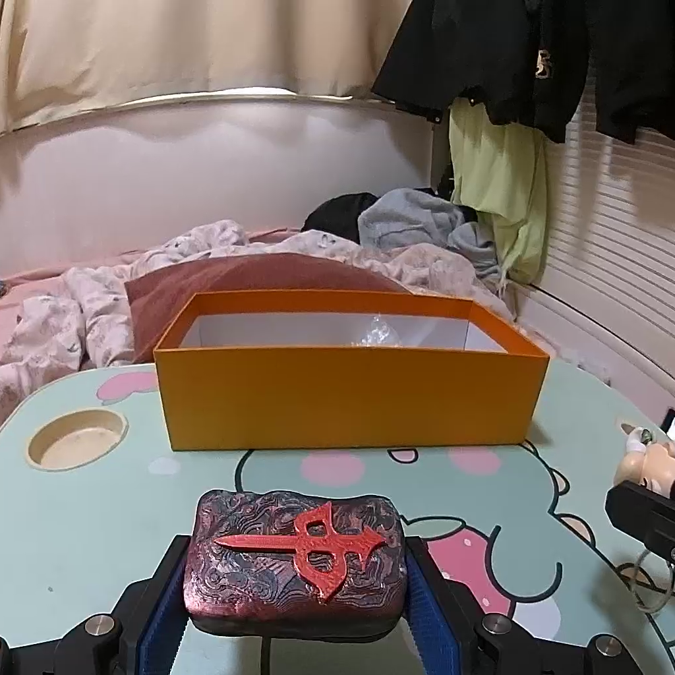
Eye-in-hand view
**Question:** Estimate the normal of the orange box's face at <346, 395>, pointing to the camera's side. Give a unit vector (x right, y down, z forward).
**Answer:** [0.13, 0.37, -0.92]

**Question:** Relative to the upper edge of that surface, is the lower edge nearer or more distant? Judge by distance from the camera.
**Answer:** More distant

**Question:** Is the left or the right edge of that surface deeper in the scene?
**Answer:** Right

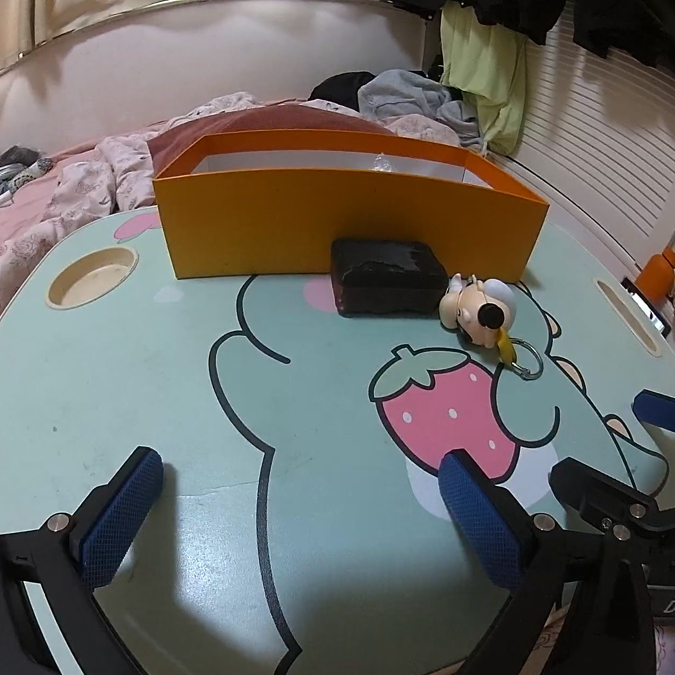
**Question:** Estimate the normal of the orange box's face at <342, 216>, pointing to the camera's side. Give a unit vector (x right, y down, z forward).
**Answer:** [0.11, 0.74, -0.67]

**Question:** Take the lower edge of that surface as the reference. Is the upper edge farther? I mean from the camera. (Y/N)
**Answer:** N

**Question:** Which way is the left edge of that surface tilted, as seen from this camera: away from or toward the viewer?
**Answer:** Toward

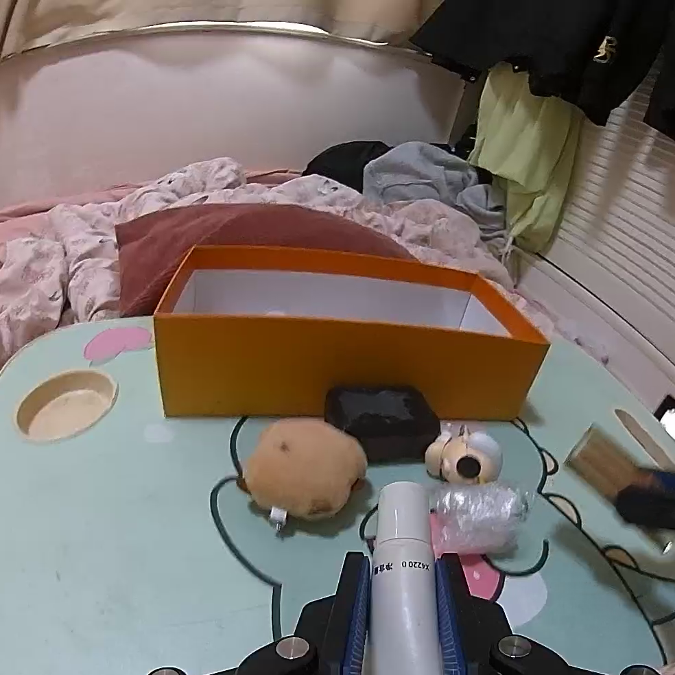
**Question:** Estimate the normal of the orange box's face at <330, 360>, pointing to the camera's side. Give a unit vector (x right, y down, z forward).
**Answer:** [0.13, 0.50, -0.85]

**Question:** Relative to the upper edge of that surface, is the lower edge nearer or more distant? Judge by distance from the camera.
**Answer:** More distant

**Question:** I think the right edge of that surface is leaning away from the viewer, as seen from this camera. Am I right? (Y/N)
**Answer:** Y

